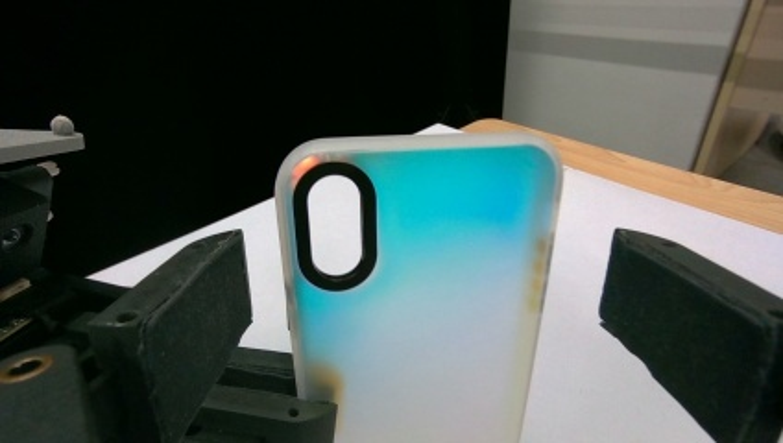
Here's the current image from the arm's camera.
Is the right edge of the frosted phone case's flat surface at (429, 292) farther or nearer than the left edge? Farther.
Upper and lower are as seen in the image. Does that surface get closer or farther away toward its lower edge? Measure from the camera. Farther away.
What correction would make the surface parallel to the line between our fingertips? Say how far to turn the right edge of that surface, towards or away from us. Turn it 6 degrees towards us.
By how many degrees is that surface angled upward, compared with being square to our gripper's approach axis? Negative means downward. -1
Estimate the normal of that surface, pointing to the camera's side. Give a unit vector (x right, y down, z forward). x=0.12, y=0.32, z=-0.94
